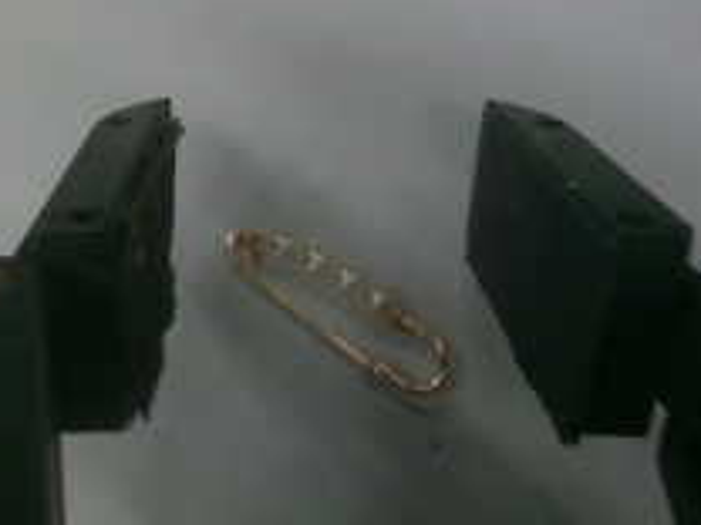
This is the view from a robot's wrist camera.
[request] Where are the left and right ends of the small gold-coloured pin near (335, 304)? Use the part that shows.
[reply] (232, 229) and (445, 385)
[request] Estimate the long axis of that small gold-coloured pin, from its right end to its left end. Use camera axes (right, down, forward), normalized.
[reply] x=-0.81, y=-0.56, z=0.17
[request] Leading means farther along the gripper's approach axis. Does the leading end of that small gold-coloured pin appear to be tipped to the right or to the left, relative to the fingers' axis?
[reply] left
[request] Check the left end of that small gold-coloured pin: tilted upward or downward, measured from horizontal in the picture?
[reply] up
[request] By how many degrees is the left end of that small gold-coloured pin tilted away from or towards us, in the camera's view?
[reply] away by 9°
